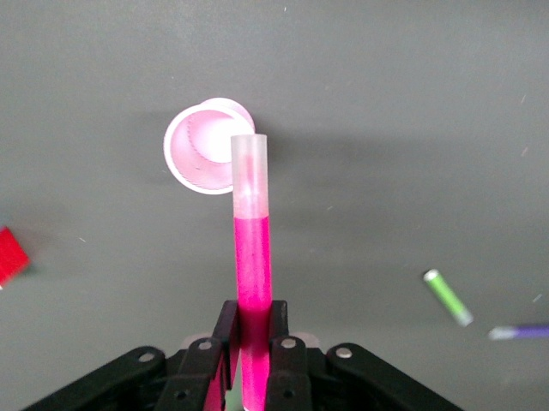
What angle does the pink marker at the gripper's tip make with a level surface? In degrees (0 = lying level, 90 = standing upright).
18°.

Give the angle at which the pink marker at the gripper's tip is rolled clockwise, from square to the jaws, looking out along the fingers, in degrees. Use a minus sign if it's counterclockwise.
0

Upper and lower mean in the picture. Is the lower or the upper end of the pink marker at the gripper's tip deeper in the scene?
The lower end.

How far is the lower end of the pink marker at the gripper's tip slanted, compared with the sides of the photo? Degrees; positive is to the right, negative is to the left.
2

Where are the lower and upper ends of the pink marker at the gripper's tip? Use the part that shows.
<257, 410> and <248, 134>

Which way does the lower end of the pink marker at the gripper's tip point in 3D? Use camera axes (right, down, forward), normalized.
x=0.02, y=1.00, z=0.10

